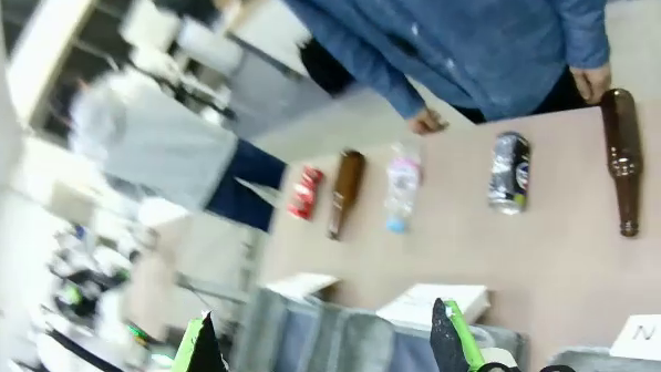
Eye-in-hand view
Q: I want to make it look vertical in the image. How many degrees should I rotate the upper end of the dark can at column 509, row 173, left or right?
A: Turn it 6° left
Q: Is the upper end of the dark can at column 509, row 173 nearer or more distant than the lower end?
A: More distant
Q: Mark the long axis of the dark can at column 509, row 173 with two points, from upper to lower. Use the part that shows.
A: column 512, row 132 and column 504, row 213
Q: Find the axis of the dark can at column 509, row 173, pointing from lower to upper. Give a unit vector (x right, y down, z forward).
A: (0.23, -0.93, 0.27)
